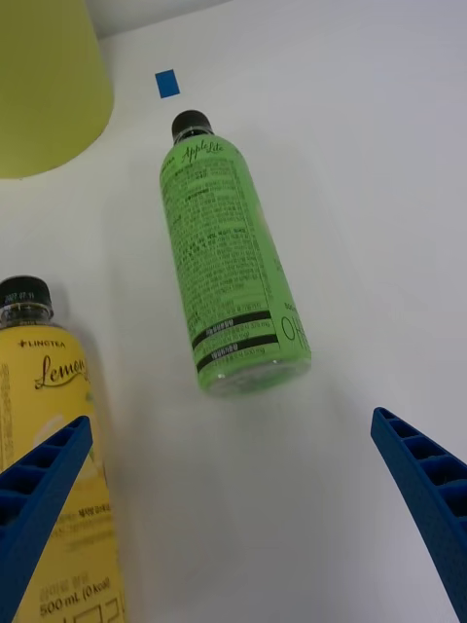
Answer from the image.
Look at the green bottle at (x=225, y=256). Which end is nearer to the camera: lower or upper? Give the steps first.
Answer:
Ends: upper (x=188, y=110); lower (x=258, y=389)
Axis, lower to upper (right, down, forward): [-0.22, -0.89, 0.40]
Result: the lower end
